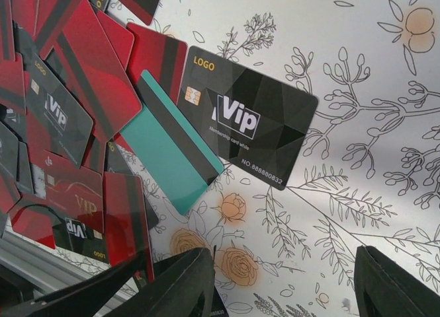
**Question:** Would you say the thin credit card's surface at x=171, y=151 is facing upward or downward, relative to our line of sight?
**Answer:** Downward

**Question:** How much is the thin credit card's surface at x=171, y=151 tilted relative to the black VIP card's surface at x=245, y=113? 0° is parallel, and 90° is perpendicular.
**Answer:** 0 degrees

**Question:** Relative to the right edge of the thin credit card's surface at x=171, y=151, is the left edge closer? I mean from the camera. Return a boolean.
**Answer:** False

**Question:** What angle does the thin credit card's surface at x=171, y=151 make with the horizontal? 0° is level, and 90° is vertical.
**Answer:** 1 degree

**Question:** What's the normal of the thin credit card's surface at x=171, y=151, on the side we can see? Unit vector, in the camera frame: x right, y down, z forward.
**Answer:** (-0.61, 0.18, -0.77)

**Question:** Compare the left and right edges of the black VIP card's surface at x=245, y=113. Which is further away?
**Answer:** The left edge

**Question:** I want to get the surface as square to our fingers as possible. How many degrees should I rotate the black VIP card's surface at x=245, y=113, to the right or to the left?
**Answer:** Turn it to the right by 24 degrees

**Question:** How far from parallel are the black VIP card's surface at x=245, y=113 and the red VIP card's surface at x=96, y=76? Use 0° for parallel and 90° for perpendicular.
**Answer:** 1 degree

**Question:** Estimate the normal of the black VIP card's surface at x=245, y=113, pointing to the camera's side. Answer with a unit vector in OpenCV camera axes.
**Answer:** (-0.61, 0.18, -0.77)

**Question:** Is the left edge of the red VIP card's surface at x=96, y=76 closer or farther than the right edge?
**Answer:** Farther

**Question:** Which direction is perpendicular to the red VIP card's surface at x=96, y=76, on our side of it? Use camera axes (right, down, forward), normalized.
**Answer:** (-0.60, 0.19, -0.78)

